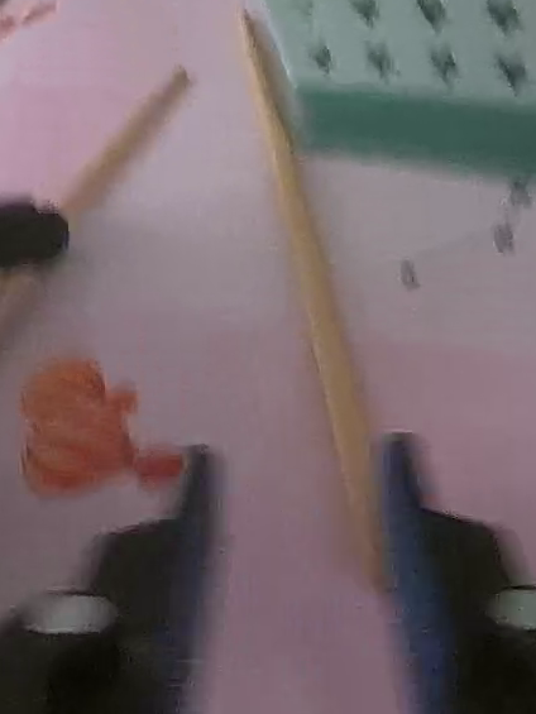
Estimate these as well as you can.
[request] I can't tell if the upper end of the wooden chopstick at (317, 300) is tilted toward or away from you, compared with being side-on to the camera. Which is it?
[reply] Away from me.
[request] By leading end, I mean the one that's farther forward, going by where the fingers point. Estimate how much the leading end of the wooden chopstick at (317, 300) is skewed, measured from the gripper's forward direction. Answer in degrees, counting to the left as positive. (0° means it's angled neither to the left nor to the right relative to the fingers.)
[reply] 11
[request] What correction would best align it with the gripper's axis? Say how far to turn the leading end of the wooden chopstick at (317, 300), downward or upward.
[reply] Turn it downward by 31 deg.
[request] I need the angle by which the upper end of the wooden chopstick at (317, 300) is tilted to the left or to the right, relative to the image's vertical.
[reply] To the left by 14 deg.
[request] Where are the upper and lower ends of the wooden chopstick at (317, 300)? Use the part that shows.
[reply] (246, 13) and (386, 586)
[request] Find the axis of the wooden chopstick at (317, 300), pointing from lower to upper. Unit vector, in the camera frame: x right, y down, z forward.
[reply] x=-0.14, y=-0.78, z=0.61
